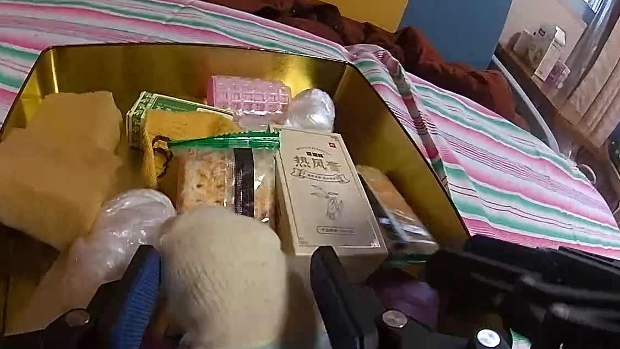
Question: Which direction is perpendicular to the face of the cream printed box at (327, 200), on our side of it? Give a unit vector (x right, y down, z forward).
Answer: x=0.35, y=-0.70, z=-0.63

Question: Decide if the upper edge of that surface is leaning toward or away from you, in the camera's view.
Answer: Away.

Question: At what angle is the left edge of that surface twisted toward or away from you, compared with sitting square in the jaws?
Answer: 11 degrees toward.

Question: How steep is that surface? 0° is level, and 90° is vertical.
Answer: 4 degrees.

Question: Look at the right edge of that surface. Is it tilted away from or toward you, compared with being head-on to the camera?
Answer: Away.

